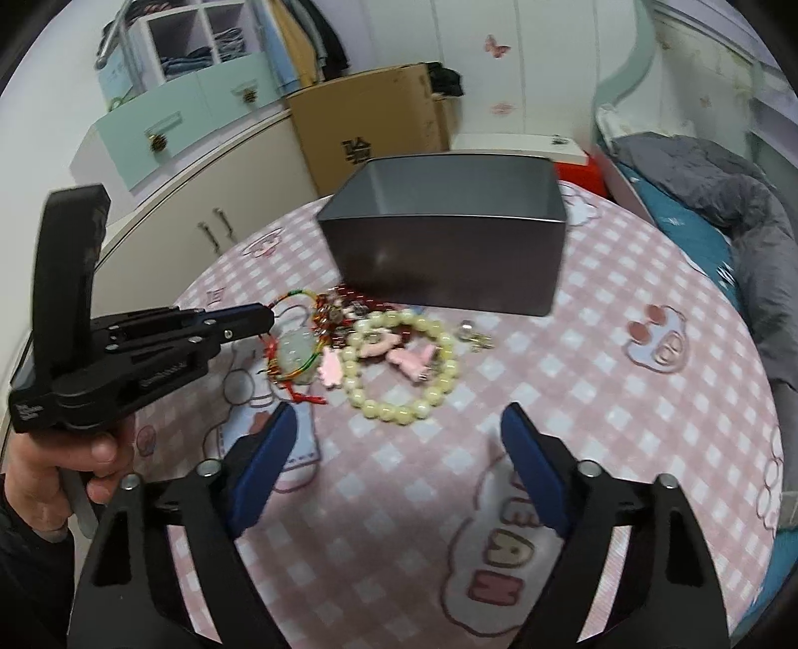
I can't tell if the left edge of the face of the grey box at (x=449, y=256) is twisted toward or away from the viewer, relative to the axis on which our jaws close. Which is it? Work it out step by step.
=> Normal (right, down, forward): (-0.28, 0.76, -0.58)
Line between the fingertips: (1.00, 0.00, 0.01)
Result: away from the viewer
